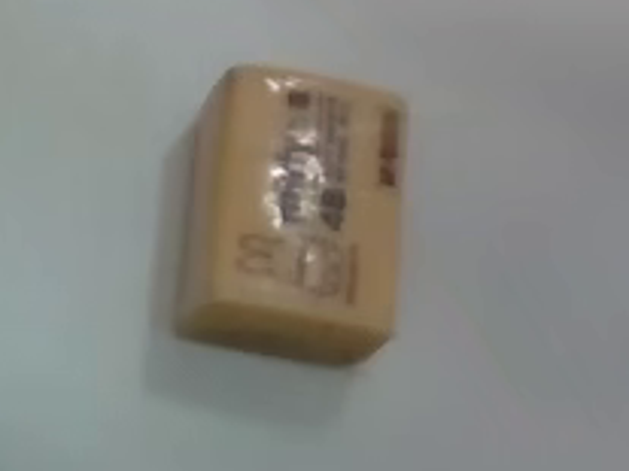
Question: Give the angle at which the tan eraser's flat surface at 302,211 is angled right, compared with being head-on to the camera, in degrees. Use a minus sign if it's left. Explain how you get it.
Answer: Normal (right, down, forward): x=0.32, y=-0.38, z=-0.87
Result: 20

